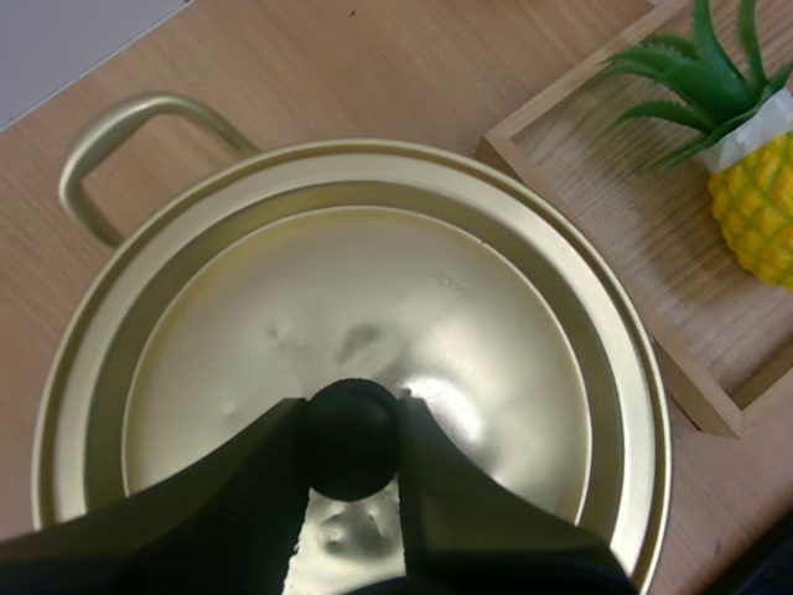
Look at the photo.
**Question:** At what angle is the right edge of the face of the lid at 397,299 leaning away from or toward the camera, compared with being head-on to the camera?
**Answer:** 2 deg toward

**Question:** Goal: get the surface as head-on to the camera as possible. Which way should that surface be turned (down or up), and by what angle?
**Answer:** Turn it 7 deg down

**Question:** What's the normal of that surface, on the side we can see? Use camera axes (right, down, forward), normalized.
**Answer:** x=-0.04, y=-0.13, z=-0.99

